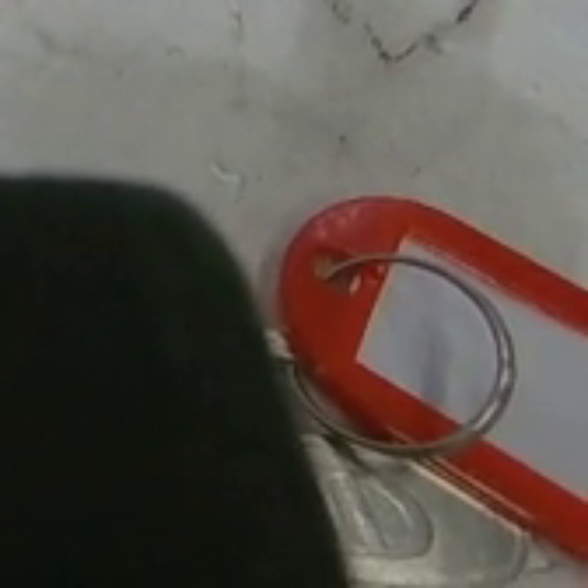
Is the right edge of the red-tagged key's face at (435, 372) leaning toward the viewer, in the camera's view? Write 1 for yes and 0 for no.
0
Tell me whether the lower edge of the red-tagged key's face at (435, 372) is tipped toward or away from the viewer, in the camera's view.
toward the viewer
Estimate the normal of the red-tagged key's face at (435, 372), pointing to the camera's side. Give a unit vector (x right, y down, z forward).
[0.39, -0.36, -0.84]
